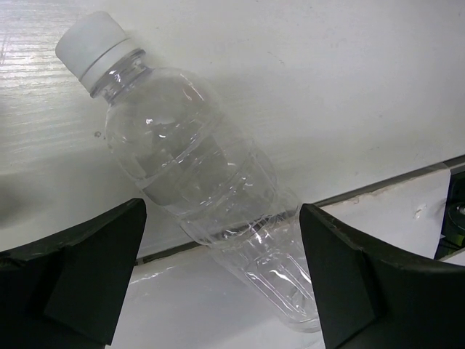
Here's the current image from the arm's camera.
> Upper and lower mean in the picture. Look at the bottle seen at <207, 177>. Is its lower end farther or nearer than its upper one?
Farther
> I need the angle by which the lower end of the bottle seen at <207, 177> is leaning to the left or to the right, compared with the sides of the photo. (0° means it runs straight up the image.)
39 deg right
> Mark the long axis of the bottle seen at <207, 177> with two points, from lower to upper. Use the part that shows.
<325, 322> and <79, 20>
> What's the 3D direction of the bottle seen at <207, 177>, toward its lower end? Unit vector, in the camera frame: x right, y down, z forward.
[0.55, 0.73, 0.41]
